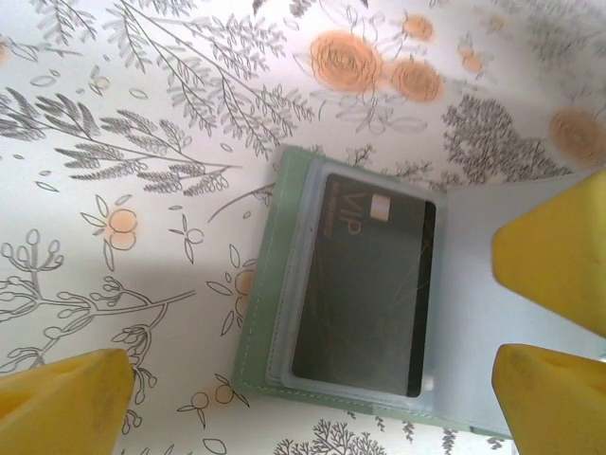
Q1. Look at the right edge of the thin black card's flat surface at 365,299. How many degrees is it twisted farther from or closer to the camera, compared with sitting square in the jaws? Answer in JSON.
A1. {"direction": "farther", "degrees": 13}

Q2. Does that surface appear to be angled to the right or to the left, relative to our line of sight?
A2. right

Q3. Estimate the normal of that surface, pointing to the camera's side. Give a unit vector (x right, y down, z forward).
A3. (0.20, -0.29, -0.94)

